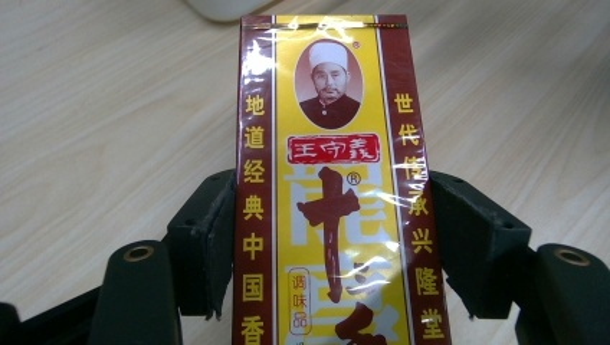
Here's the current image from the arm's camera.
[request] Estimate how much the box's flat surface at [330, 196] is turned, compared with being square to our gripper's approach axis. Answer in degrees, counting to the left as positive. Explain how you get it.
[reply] Normal (right, down, forward): [0.04, -0.27, -0.96]
Fingers: [0.00, -0.30, 0.95]
Result: -3
